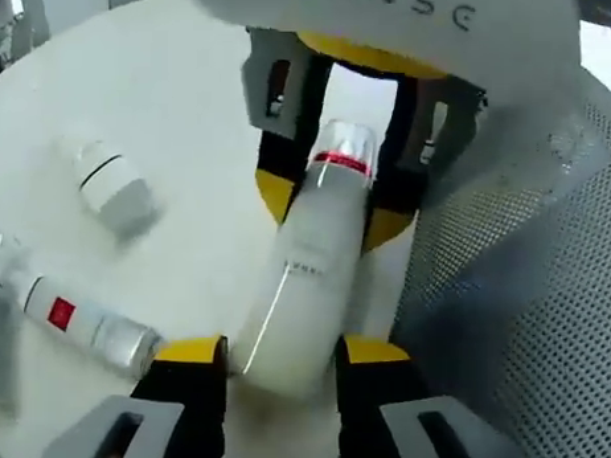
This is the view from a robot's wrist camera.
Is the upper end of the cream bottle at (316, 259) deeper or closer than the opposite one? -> Deeper
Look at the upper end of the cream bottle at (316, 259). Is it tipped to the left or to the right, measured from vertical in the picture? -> To the right
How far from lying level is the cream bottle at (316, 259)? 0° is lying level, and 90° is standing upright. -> 4 degrees
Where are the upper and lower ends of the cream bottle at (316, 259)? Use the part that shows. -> (350, 122) and (274, 393)
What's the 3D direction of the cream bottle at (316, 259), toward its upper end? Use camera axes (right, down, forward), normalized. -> (0.25, -0.82, 0.51)
